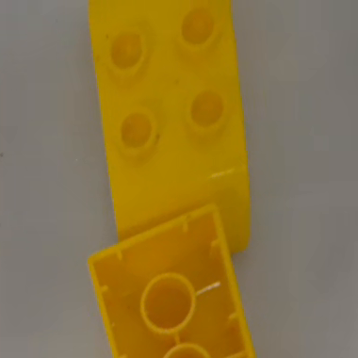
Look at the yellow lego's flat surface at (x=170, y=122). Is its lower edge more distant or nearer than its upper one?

nearer

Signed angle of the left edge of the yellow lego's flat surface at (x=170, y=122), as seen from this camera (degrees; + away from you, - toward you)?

2

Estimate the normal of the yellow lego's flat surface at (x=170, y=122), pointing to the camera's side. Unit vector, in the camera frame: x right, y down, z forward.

x=-0.02, y=-0.40, z=-0.92

